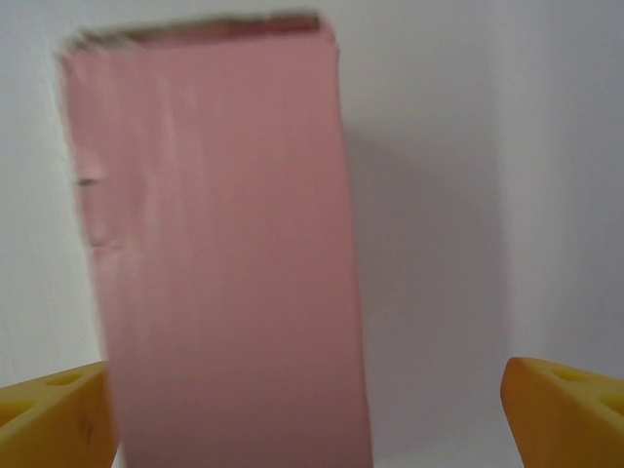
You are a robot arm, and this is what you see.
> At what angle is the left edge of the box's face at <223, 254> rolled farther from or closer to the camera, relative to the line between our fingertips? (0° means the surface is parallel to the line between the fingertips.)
2° closer
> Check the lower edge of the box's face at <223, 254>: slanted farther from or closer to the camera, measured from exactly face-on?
farther
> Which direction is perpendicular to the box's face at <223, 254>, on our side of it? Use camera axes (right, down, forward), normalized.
(0.03, 0.11, -0.99)
